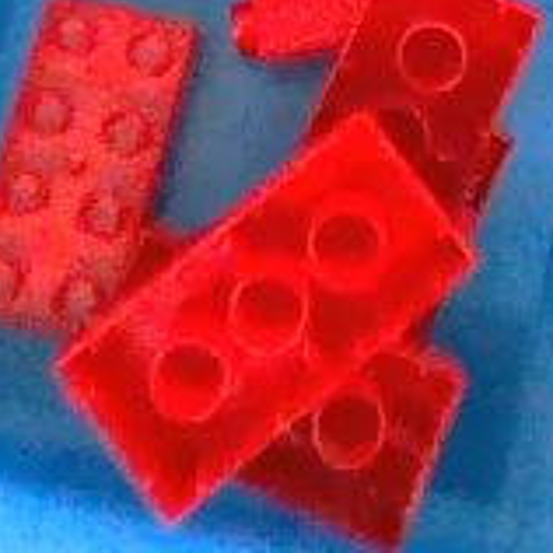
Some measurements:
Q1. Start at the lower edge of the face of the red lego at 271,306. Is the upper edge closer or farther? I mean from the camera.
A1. closer

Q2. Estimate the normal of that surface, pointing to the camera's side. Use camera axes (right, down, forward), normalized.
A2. x=-0.10, y=0.19, z=-0.98

